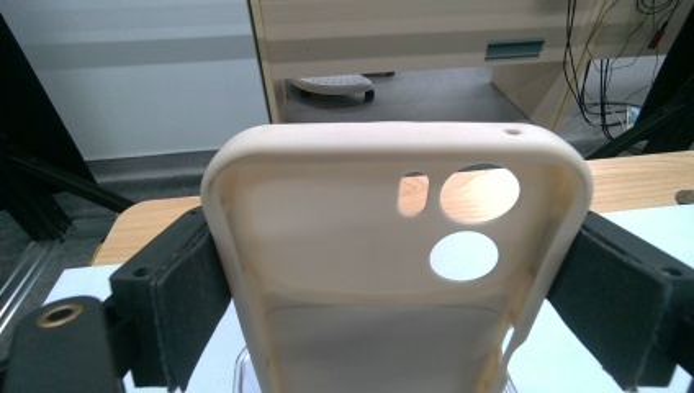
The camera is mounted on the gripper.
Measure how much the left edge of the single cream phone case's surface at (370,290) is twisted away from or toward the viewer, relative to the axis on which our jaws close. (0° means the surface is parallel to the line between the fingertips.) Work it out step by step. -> Normal (right, down, forward): x=0.01, y=0.51, z=-0.86
Line between the fingertips: x=1.00, y=0.00, z=0.00
Result: Toward by 1°.
